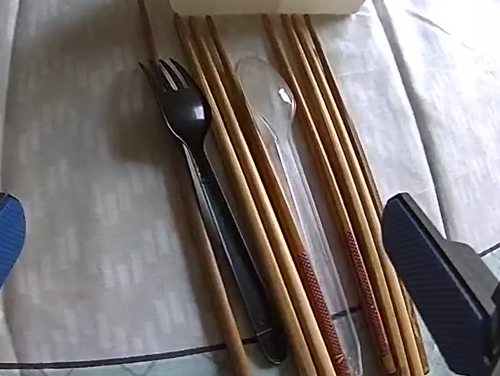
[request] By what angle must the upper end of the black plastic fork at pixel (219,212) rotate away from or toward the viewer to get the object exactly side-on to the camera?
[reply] Turn it toward the viewer by 4°
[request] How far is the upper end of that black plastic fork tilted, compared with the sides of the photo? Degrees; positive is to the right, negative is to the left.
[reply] -21
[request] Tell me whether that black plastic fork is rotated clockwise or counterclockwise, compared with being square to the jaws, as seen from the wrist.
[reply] CCW
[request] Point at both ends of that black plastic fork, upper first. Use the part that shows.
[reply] (163,57) and (278,363)
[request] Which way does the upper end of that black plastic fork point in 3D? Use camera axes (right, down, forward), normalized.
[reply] (-0.36, -0.93, 0.09)
